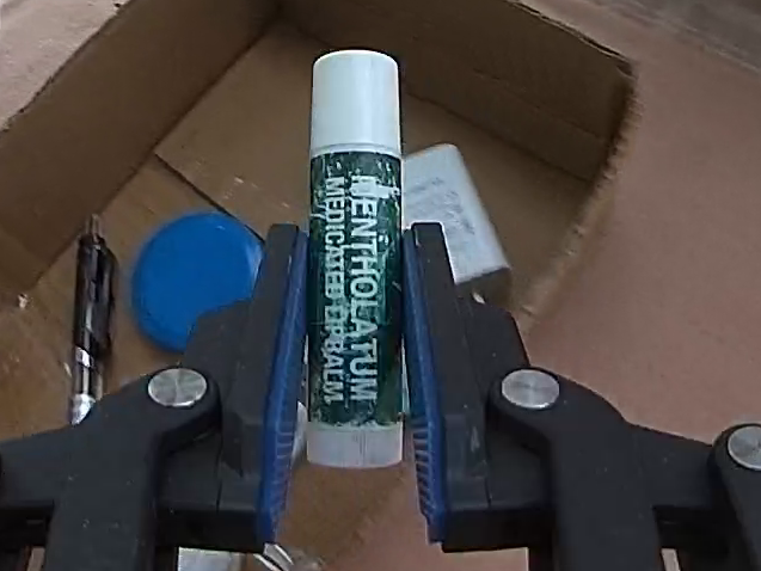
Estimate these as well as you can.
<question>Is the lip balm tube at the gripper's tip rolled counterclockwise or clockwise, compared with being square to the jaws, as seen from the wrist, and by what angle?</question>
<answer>Clockwise by 1°.</answer>
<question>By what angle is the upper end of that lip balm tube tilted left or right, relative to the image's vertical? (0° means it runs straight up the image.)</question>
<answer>0°.</answer>
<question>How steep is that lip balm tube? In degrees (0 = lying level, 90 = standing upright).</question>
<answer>13°.</answer>
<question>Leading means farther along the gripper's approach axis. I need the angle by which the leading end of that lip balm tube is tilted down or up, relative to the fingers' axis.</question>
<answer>Up by 50°.</answer>
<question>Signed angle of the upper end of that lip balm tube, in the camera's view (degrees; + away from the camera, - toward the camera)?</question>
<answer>10</answer>
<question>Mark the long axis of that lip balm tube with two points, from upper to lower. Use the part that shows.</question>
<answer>(357, 49) and (353, 469)</answer>
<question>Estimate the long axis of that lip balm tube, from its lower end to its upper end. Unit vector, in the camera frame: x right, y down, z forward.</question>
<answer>[0.00, -0.99, 0.13]</answer>
